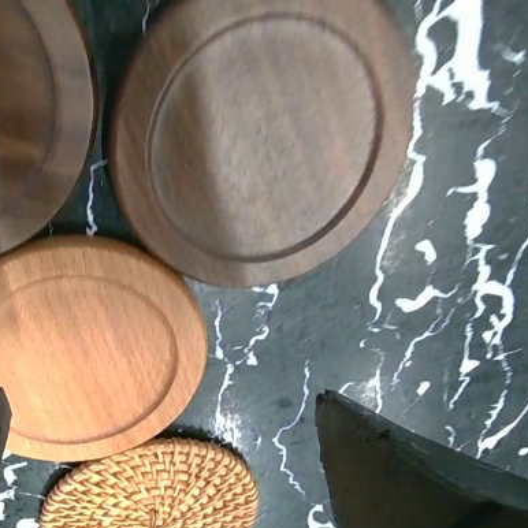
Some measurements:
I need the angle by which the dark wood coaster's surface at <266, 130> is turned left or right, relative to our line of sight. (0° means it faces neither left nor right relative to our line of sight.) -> 21° right
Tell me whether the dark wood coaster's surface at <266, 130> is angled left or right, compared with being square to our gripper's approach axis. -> right
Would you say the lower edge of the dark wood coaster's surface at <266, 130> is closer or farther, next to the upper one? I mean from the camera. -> farther
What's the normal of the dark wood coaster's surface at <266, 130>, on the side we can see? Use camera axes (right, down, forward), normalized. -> x=0.35, y=0.44, z=-0.83
